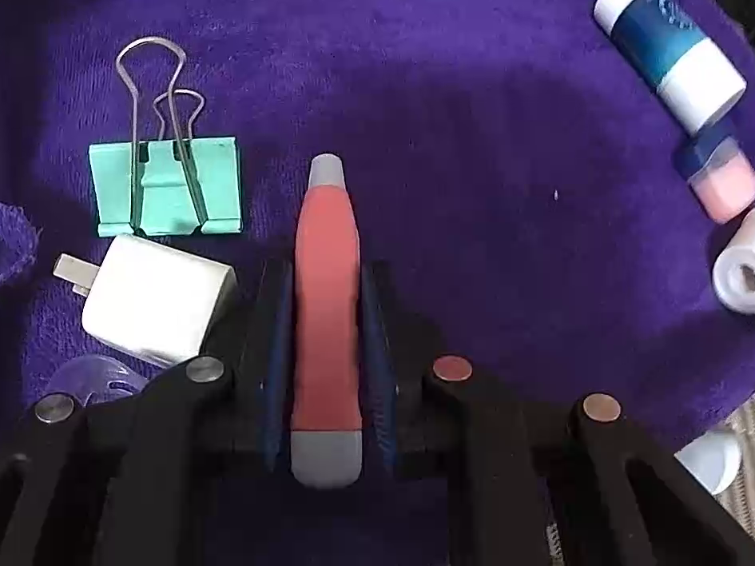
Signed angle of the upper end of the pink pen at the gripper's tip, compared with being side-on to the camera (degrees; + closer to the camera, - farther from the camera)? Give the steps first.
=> Ends: upper (327, 154); lower (325, 488)
Axis, lower to upper (right, down, forward): [-0.04, -0.95, 0.32]
Result: -16
